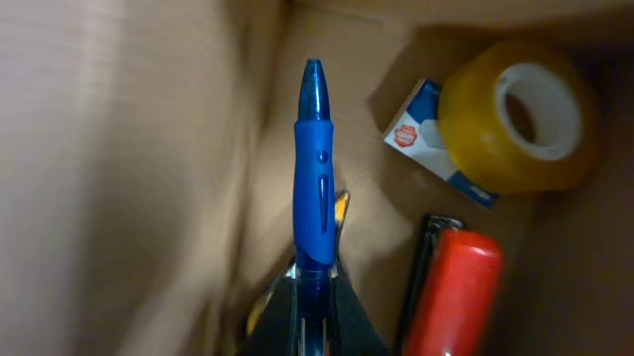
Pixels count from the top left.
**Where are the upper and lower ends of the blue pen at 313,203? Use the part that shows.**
314,59 and 313,355

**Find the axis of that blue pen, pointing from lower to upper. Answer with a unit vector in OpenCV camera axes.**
(0.00, -1.00, 0.04)

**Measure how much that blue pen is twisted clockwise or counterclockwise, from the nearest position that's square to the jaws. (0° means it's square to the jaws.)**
counterclockwise by 1 degree

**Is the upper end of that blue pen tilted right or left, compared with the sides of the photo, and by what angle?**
0 degrees

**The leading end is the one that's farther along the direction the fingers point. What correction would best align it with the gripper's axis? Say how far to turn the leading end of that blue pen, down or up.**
turn it down by 62 degrees

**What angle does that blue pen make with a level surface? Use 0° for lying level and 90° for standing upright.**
11 degrees

